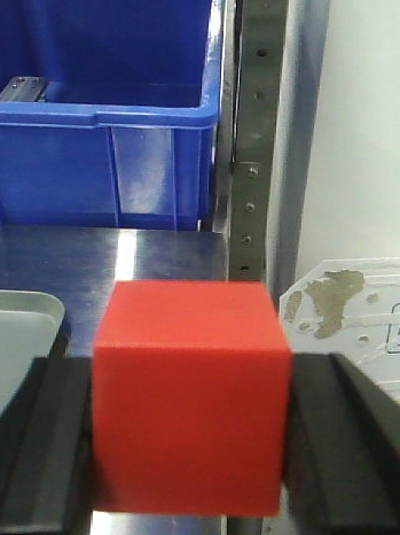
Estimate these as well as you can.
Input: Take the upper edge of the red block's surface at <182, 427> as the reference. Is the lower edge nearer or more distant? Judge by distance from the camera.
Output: More distant
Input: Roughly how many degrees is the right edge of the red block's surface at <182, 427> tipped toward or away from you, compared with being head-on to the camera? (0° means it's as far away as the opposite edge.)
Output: 6 deg away
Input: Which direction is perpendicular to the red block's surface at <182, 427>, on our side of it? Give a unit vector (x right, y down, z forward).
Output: [0.11, 0.44, -0.89]
